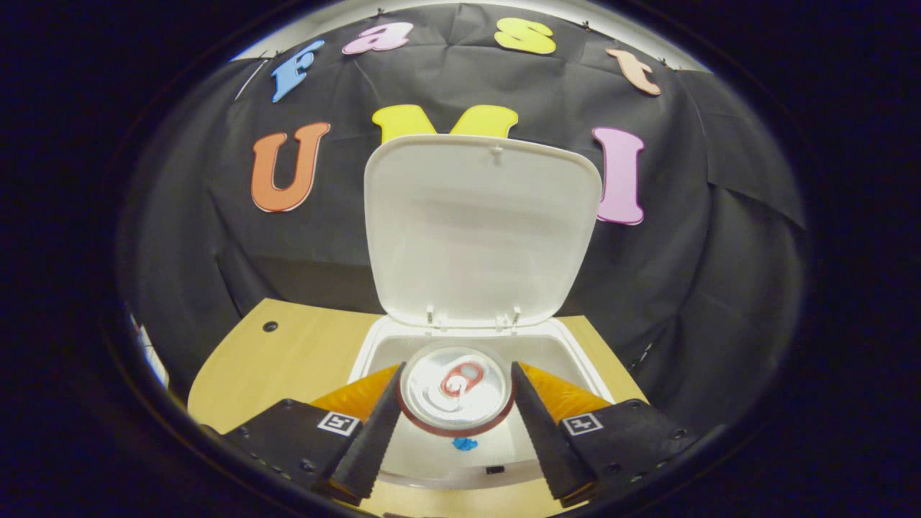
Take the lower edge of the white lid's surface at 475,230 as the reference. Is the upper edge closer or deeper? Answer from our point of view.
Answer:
Closer
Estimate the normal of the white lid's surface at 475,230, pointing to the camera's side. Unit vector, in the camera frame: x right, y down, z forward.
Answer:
[0.03, 0.49, -0.87]
